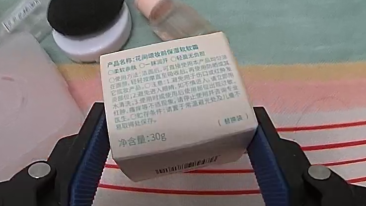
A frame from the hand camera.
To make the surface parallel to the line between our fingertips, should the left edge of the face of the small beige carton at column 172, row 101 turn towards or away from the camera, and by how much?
Turn it 2° towards the camera.
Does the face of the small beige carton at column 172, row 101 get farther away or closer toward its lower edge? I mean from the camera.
Closer.
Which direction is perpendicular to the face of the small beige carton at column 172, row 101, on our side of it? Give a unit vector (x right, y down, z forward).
(0.00, -0.39, -0.92)
